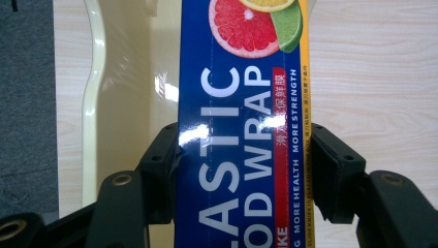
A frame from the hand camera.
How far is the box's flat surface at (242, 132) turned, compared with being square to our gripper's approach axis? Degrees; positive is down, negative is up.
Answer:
-25
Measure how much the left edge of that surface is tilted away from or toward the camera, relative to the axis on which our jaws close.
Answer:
2 degrees toward the camera
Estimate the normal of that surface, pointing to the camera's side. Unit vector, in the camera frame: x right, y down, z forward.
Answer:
x=0.03, y=-0.13, z=-0.99
